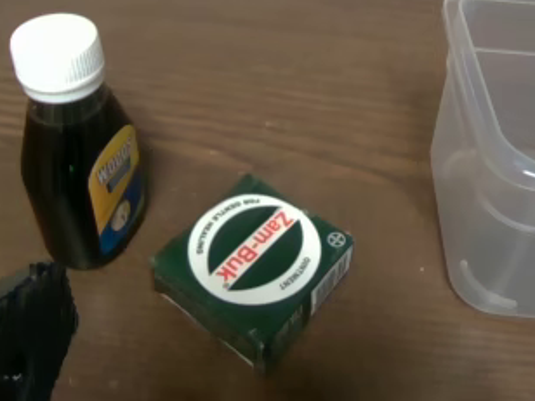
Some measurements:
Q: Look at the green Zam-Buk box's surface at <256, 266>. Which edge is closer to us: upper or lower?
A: lower
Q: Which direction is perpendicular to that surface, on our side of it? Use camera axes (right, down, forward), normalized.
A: x=0.04, y=-0.64, z=-0.77
